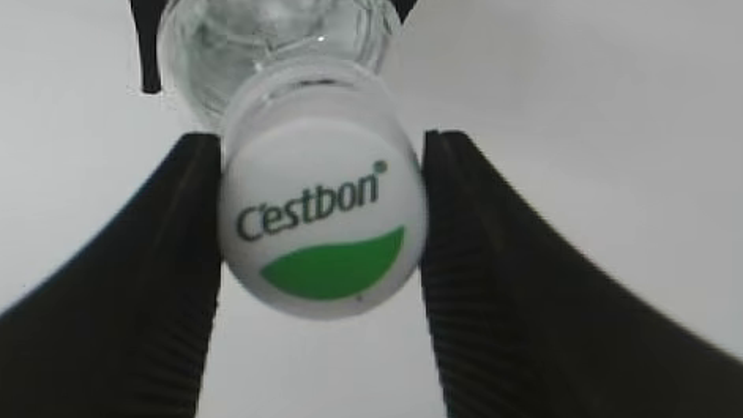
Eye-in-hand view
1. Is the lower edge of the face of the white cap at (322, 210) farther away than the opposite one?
Yes
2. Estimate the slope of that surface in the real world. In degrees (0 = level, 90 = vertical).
15 deg
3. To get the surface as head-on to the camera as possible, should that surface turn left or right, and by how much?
Turn it left by 1 deg
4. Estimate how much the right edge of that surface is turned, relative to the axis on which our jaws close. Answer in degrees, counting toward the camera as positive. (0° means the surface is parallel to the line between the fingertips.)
0
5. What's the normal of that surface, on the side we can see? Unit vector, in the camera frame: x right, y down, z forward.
[0.07, 0.29, -0.95]
